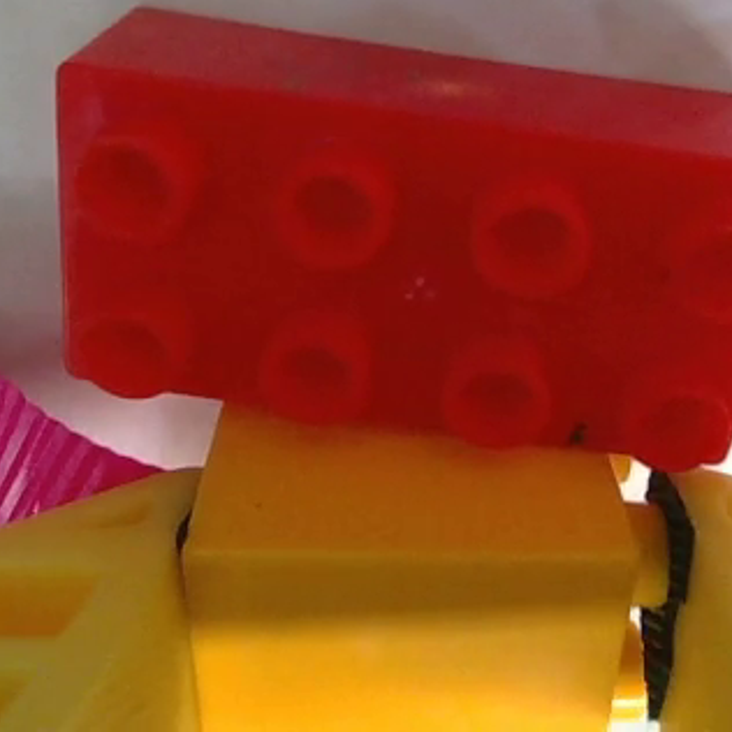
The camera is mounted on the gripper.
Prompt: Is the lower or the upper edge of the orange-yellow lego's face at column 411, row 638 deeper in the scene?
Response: Lower.

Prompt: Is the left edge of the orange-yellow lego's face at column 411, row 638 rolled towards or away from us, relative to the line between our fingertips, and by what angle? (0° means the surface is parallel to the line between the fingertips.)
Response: 3 degrees towards.

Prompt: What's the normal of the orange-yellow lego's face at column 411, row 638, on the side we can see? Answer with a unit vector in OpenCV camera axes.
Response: x=-0.01, y=0.50, z=-0.87

